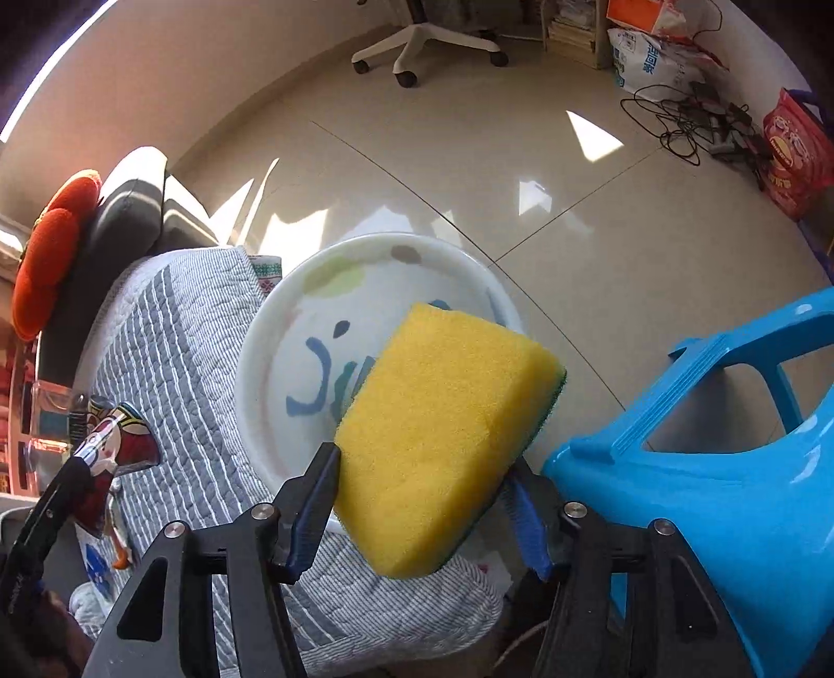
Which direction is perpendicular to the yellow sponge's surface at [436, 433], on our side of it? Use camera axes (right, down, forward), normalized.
[-0.54, -0.43, -0.72]
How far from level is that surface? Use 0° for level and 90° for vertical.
22 degrees
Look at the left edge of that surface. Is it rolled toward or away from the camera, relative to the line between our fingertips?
Away
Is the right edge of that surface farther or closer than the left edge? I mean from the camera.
Closer
